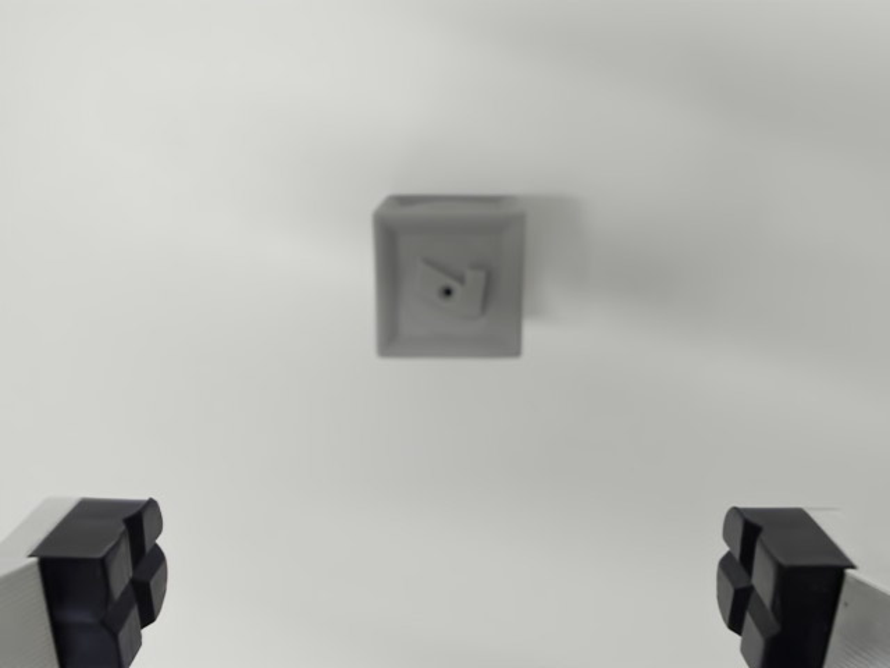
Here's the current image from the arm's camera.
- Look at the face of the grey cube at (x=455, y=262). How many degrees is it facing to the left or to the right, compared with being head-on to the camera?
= 2 degrees right
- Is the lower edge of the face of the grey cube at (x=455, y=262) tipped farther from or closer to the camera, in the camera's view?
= farther
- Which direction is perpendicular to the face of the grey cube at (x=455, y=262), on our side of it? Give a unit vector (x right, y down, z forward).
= x=0.01, y=0.27, z=-0.96
